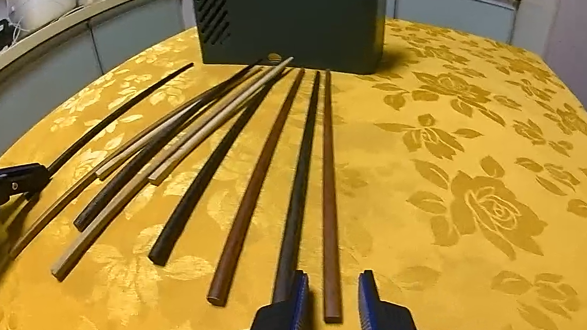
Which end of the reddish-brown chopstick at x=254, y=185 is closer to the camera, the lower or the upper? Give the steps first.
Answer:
Ends: lower x=214, y=305; upper x=303, y=69
Axis, upper to lower (right, down, forward): x=-0.16, y=0.60, z=-0.78
Result: the lower end
